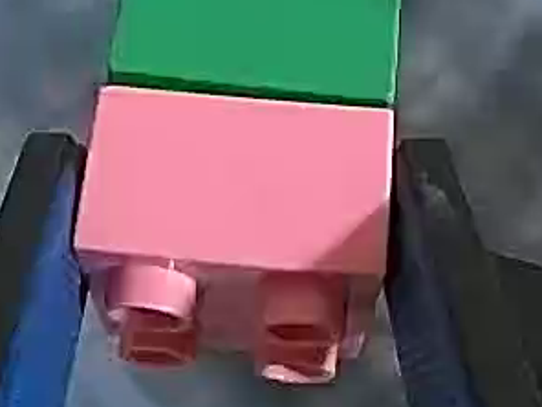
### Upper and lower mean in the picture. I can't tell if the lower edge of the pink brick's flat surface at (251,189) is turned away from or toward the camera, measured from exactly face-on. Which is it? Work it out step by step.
Normal (right, down, forward): (0.05, -0.40, -0.91)
Result: Toward

